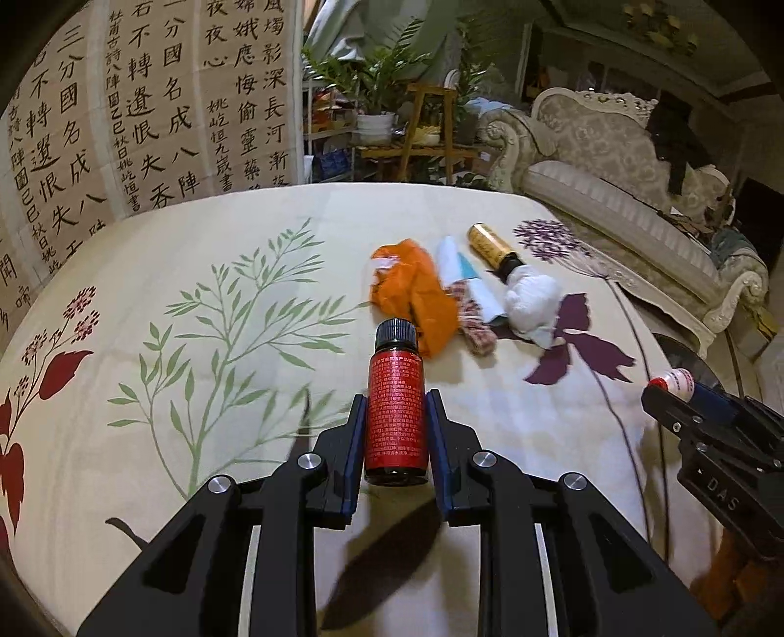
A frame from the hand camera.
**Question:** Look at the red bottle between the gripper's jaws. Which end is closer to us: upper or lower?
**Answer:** Lower.

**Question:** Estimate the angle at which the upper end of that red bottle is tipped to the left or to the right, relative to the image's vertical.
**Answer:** 1 degree right.

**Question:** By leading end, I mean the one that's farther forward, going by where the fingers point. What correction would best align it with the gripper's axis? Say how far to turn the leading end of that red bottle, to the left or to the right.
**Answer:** Turn it 2 degrees left.

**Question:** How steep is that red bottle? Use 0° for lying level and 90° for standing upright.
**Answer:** 3 degrees.

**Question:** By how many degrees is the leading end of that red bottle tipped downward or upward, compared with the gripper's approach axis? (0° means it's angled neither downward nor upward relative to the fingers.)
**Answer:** 35 degrees up.

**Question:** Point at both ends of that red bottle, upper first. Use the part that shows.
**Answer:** (399, 318) and (395, 486)

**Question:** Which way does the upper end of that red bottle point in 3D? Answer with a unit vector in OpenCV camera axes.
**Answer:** x=0.03, y=-0.75, z=0.66

